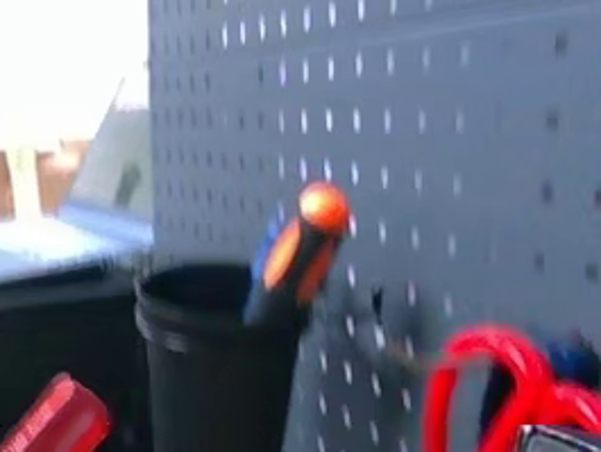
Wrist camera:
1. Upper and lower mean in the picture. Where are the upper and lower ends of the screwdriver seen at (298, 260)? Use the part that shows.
(338, 188) and (260, 331)
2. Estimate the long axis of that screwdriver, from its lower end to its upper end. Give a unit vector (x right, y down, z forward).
[0.41, -0.81, -0.42]
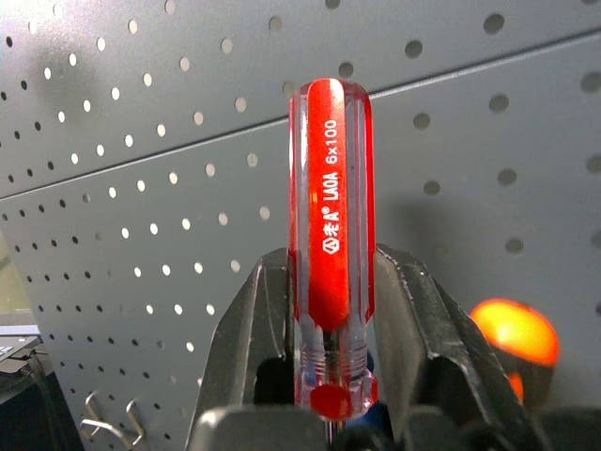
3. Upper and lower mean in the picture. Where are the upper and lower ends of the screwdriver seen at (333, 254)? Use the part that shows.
(329, 78) and (336, 442)
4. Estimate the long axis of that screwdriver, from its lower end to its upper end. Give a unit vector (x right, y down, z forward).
[-0.02, -1.00, 0.04]
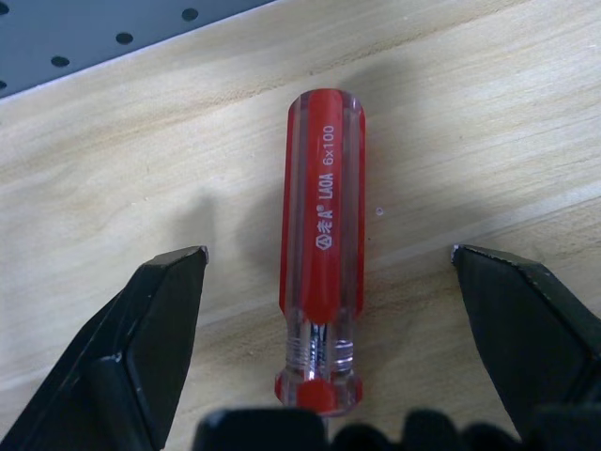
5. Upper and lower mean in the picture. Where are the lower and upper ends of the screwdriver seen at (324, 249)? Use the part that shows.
(320, 416) and (327, 89)
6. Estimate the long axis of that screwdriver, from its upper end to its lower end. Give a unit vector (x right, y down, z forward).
[-0.03, 0.99, -0.16]
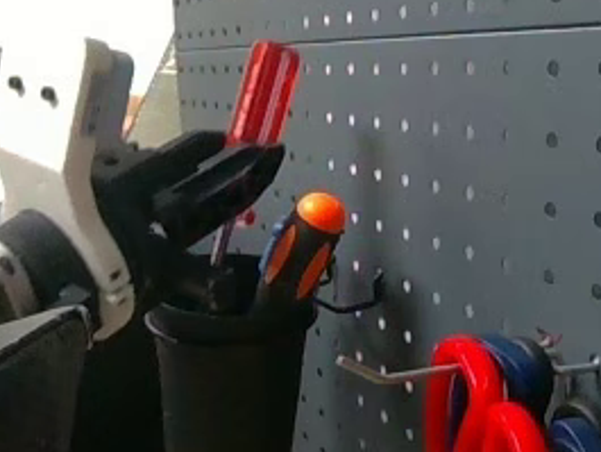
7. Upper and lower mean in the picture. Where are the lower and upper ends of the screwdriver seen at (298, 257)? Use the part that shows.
(265, 319) and (331, 195)
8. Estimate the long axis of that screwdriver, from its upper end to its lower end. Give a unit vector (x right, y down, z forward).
[-0.41, 0.79, 0.44]
